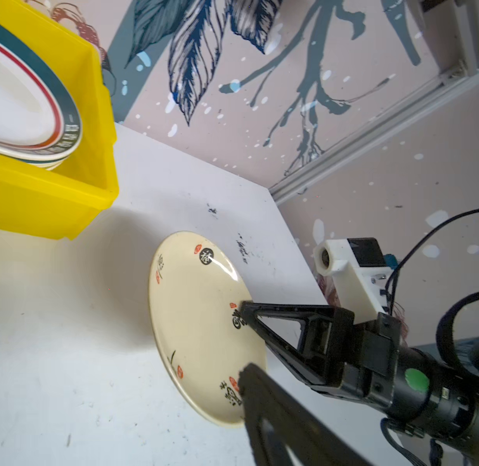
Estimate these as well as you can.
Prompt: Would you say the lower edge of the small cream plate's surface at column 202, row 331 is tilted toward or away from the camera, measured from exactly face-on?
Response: Toward the camera

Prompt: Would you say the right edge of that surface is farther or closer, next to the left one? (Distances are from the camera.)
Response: Farther

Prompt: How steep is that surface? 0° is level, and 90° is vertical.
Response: 6°

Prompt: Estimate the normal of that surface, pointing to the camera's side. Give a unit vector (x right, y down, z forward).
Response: (0.83, -0.40, -0.39)

